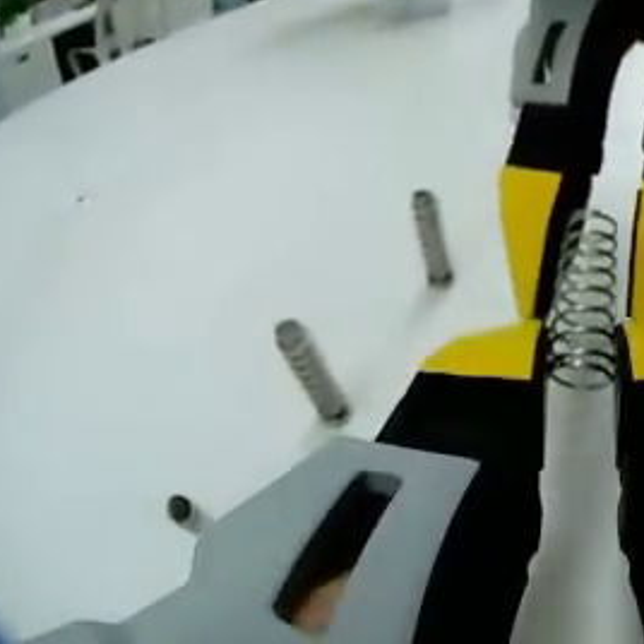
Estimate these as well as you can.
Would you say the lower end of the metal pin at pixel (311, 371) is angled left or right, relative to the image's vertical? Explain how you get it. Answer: Ends: lower (341, 420); upper (284, 321)
Result: Right
